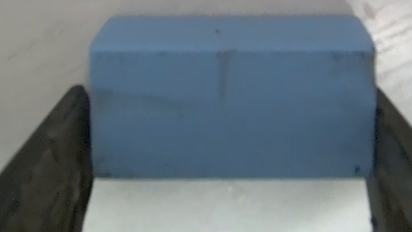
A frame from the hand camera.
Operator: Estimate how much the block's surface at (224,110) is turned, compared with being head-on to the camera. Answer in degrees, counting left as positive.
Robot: 2
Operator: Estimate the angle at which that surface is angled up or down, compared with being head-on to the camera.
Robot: Down by 30°
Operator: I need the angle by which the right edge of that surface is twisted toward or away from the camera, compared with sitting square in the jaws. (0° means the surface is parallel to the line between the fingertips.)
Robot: Toward the camera by 1°
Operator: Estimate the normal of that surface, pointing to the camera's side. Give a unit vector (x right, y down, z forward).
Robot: (-0.07, 0.51, -0.86)
